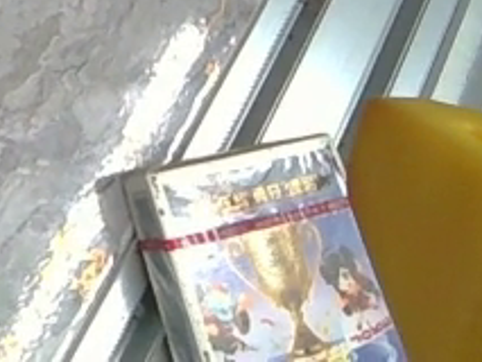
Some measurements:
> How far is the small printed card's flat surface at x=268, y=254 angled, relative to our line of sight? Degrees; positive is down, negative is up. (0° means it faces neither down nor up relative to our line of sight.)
-3
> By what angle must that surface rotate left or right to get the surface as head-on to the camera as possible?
Turn it 29° left.
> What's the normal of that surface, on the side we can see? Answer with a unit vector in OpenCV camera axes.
x=0.46, y=-0.11, z=-0.88
